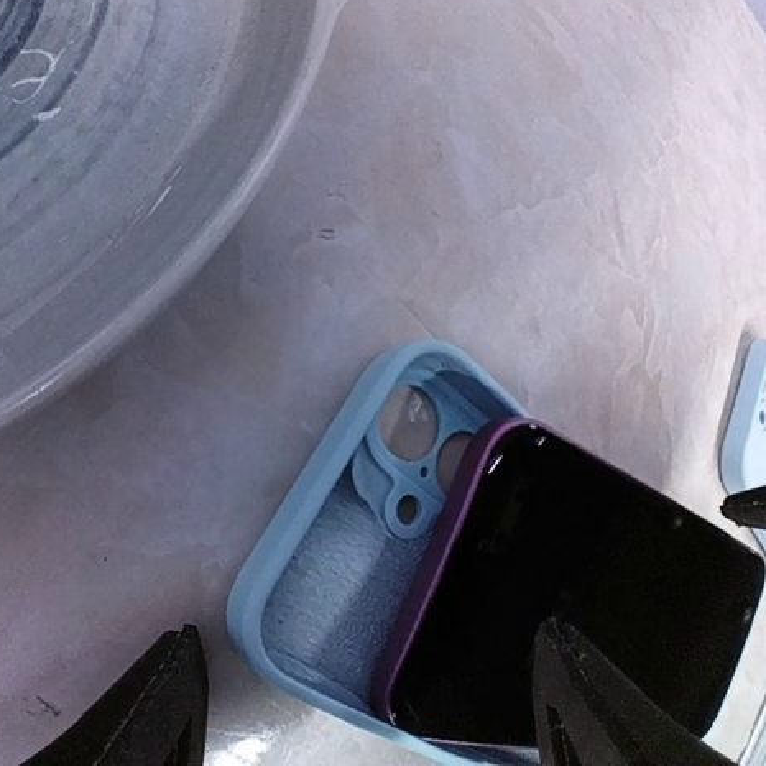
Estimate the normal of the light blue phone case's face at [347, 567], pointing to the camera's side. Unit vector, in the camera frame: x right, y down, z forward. (0.50, -0.09, -0.86)
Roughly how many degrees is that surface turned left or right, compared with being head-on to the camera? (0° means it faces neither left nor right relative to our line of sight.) right by 27°
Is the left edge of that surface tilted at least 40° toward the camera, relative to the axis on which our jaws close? no
